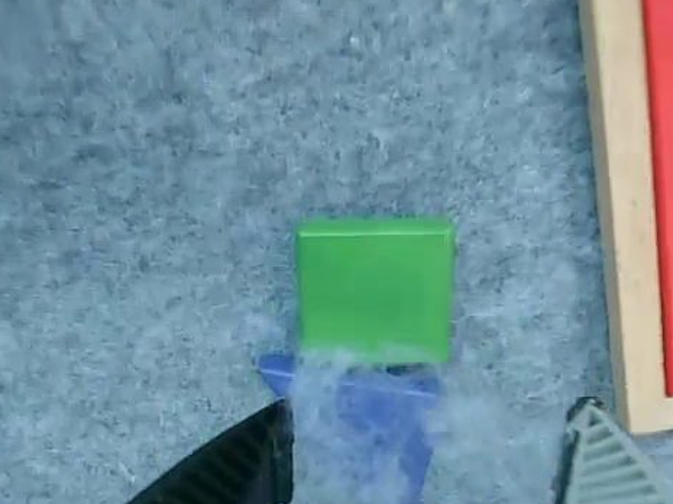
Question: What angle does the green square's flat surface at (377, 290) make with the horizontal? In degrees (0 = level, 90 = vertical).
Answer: 0 degrees

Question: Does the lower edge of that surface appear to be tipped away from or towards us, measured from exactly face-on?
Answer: away

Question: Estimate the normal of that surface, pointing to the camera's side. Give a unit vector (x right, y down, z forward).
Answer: x=-0.02, y=0.30, z=-0.95

